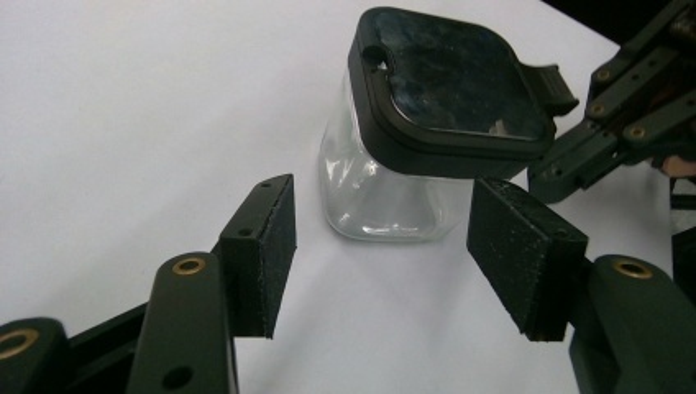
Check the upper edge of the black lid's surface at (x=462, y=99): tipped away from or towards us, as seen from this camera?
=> away from us
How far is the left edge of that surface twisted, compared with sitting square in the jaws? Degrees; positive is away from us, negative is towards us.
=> -13
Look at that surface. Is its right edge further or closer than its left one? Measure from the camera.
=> further
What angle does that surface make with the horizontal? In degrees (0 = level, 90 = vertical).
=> 4°
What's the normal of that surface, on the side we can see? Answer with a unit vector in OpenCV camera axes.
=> [0.22, -0.47, -0.86]
